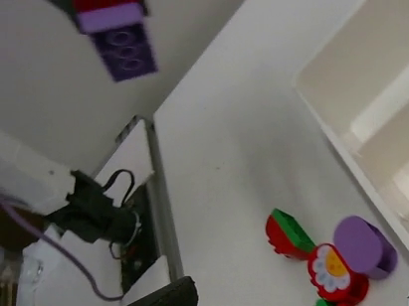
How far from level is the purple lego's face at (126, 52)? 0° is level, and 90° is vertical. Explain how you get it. Normal (right, down, forward): x=0.19, y=0.87, z=-0.46
Up: x=-0.77, y=-0.43, z=-0.47
Result: 72 degrees
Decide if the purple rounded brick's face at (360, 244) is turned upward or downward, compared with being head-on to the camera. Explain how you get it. Normal (right, down, forward): x=-0.76, y=-0.45, z=-0.47
Result: Up
